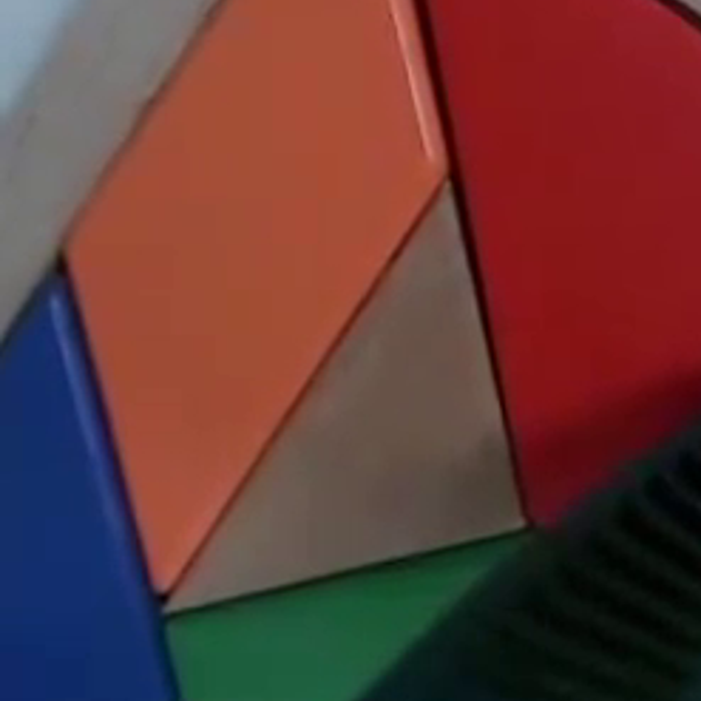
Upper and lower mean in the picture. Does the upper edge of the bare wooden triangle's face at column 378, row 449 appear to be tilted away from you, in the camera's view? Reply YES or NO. NO
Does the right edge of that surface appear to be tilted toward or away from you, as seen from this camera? toward
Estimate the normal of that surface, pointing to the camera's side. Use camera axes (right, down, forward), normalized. (-0.26, 0.19, -0.95)
